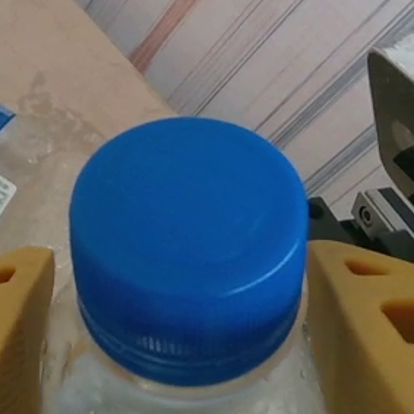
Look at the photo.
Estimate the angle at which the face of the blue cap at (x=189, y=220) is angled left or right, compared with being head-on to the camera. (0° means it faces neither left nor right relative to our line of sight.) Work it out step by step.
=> Normal (right, down, forward): x=0.07, y=-0.51, z=-0.86
Result: right by 3°
